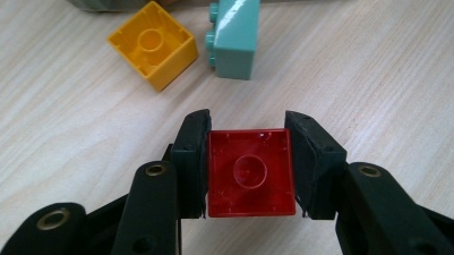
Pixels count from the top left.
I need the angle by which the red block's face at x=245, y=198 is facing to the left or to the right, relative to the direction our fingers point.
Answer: Left by 1 degree.
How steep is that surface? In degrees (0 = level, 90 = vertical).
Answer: 2 degrees.
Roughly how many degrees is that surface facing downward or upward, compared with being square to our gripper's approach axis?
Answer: Up by 34 degrees.
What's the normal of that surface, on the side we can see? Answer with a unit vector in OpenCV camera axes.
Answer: [0.00, -0.25, -0.97]
